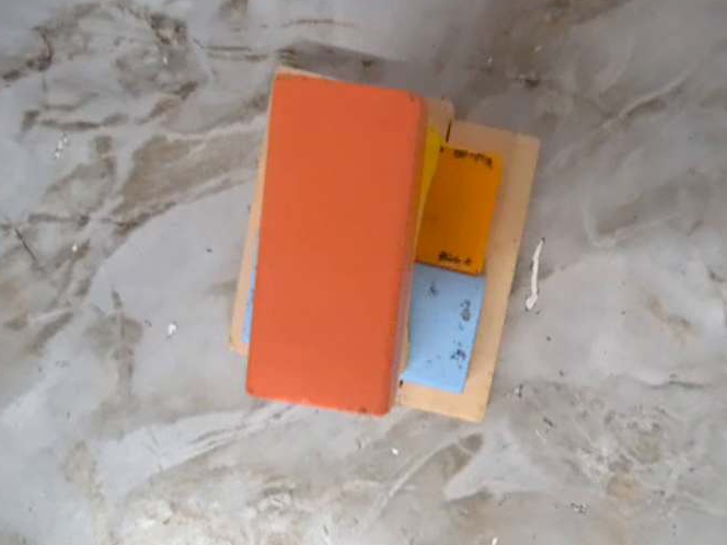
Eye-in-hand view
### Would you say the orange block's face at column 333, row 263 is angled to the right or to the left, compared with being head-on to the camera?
Left

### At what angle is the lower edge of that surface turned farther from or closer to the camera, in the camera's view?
0°

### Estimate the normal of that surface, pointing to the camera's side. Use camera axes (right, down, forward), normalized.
x=-0.18, y=0.00, z=-0.98

